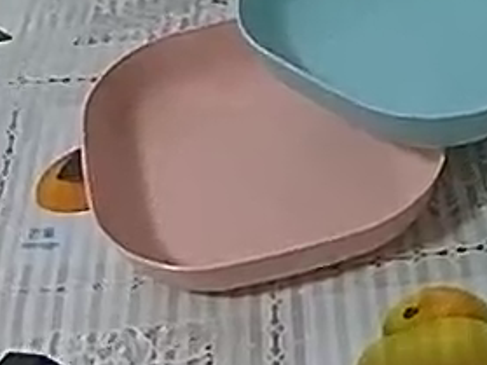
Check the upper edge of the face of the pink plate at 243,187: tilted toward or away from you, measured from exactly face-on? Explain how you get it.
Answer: Normal (right, down, forward): (-0.22, -0.67, -0.71)
Result: away from me
